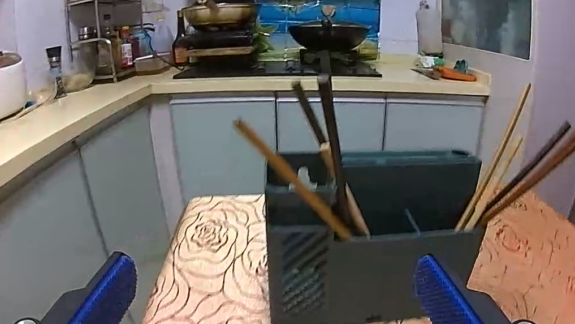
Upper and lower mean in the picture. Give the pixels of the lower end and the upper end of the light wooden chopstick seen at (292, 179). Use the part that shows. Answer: (349, 238) and (235, 119)
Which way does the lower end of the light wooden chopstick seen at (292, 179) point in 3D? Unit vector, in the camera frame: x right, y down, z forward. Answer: [0.56, 0.60, 0.57]
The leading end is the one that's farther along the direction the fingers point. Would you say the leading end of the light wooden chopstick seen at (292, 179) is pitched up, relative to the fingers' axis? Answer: no
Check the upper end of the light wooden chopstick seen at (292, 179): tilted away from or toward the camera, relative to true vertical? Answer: toward the camera
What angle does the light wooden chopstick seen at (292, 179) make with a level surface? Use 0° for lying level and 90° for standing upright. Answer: 51°
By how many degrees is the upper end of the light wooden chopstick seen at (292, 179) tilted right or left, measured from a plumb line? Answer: 34° left
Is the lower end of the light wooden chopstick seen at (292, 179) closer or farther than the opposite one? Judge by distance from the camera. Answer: farther
